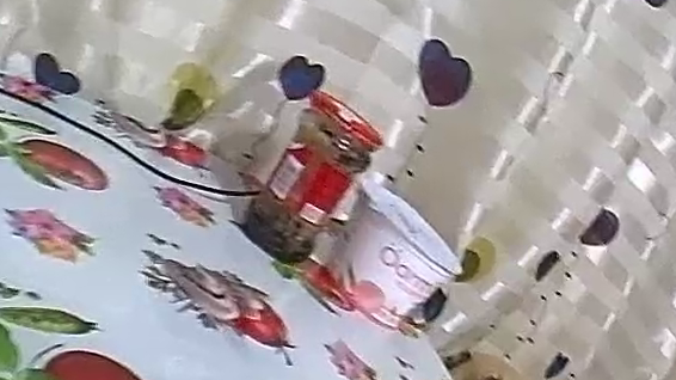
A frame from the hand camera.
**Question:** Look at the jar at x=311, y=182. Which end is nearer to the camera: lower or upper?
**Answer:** upper

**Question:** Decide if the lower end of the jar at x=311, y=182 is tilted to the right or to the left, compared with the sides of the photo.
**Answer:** left

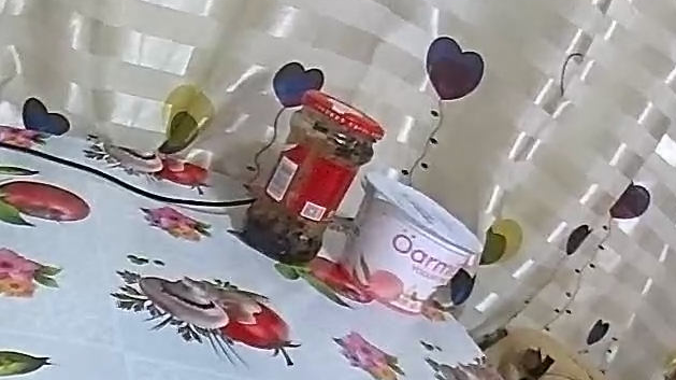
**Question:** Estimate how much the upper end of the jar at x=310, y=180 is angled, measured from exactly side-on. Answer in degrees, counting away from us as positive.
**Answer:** -14

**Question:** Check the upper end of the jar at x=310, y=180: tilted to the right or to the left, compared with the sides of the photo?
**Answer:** right

